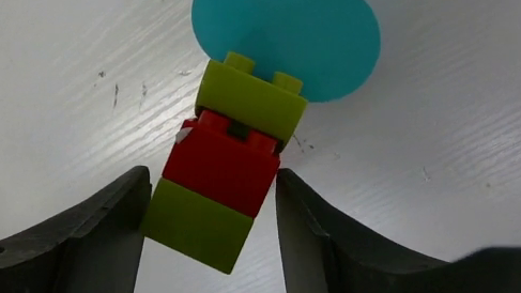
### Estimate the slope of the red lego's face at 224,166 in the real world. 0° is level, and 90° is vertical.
15 degrees

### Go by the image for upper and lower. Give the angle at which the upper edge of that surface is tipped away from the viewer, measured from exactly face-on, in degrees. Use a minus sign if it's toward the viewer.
-9

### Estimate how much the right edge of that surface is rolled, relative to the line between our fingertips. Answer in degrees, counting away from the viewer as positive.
-5

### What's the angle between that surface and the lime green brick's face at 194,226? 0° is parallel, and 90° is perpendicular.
2 degrees

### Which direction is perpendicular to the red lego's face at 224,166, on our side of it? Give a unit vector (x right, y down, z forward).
x=-0.03, y=0.11, z=-0.99

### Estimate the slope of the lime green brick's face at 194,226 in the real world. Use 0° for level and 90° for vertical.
13 degrees

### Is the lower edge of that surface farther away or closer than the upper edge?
farther away

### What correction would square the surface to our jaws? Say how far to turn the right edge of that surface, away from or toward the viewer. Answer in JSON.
{"turn": "away", "degrees": 5}

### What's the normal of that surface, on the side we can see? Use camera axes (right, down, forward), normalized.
x=-0.02, y=0.14, z=-0.99

